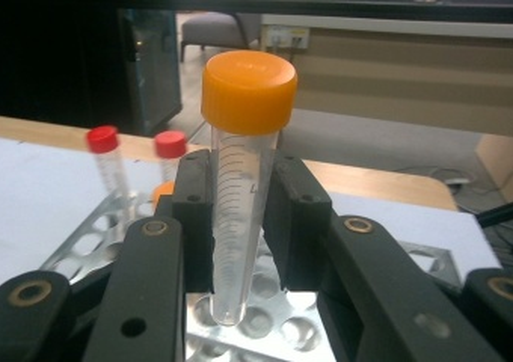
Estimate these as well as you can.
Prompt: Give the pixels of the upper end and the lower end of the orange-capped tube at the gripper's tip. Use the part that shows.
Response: [250, 51] and [227, 325]

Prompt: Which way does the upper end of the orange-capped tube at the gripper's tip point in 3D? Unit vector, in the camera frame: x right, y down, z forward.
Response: (0.10, -0.78, -0.62)

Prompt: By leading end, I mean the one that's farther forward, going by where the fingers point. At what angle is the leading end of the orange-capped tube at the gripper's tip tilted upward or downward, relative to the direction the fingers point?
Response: 69 deg down

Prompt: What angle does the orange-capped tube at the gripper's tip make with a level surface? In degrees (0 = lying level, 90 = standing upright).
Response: 85 deg

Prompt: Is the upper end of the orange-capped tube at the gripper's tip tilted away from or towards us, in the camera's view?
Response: Towards

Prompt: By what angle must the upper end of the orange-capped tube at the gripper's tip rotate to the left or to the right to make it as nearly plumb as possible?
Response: Turn it 2 deg left

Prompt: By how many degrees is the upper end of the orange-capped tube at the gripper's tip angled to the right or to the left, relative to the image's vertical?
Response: 5 deg right

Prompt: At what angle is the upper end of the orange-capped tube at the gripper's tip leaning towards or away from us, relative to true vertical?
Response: 5 deg towards

